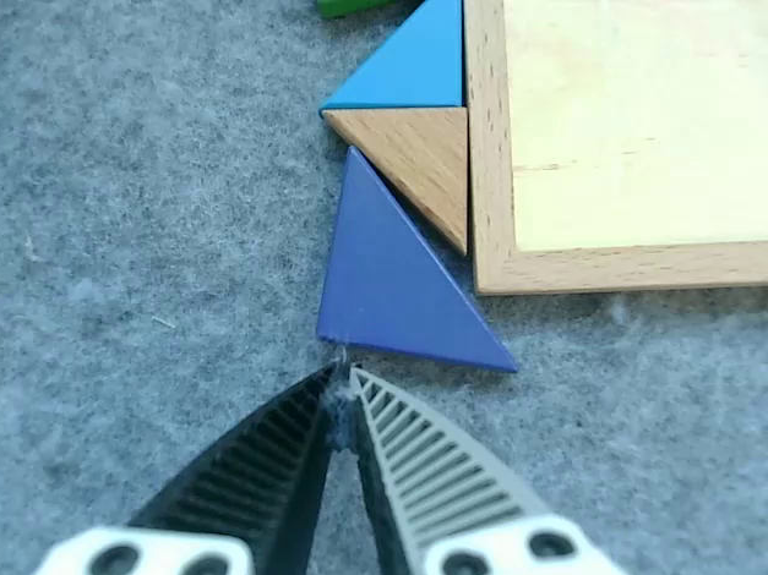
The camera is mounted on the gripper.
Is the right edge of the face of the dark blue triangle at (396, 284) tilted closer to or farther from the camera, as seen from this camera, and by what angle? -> Closer to the camera by 2 deg.
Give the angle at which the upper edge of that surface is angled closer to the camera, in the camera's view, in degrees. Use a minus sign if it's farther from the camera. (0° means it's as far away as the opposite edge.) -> -6
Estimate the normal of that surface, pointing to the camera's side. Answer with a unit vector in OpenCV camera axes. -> (-0.06, -0.09, -0.99)
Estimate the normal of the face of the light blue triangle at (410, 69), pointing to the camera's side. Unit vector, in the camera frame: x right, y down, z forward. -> (-0.08, -0.10, -0.99)
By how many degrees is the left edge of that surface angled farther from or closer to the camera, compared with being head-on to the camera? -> Farther from the camera by 2 deg.
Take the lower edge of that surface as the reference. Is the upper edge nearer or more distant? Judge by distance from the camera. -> More distant.
